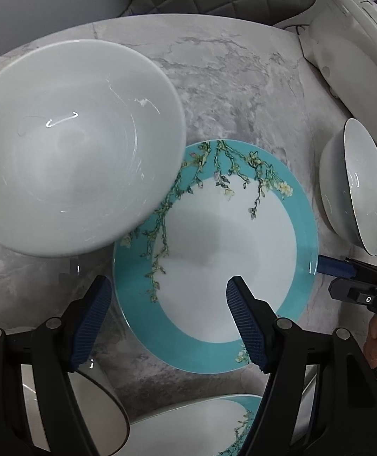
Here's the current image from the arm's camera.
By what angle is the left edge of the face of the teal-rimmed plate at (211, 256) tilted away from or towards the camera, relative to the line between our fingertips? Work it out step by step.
Normal (right, down, forward): x=0.35, y=-0.02, z=-0.94
Line between the fingertips: x=0.99, y=0.01, z=0.11
Result: 14 degrees towards

